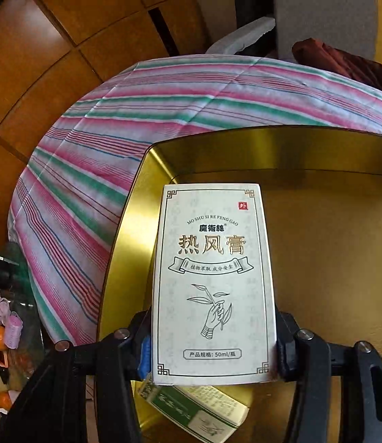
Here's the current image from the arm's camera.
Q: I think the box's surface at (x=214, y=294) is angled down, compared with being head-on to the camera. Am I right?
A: no
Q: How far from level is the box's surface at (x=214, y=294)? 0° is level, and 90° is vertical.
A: 15 degrees
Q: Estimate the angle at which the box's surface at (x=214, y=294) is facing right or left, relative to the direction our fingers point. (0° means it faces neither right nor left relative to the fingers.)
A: left by 2 degrees
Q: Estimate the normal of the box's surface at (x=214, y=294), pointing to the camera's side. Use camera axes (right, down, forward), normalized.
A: x=-0.11, y=-0.47, z=-0.87
